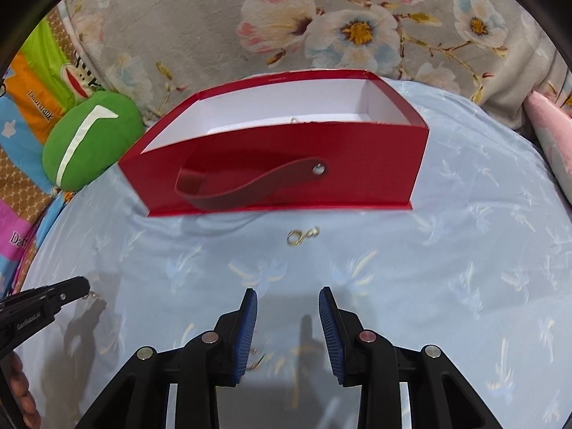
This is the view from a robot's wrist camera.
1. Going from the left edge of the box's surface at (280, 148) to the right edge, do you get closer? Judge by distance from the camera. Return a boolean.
True
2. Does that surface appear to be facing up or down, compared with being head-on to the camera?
Down
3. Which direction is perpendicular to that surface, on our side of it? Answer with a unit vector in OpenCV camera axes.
x=-0.10, y=0.74, z=-0.67
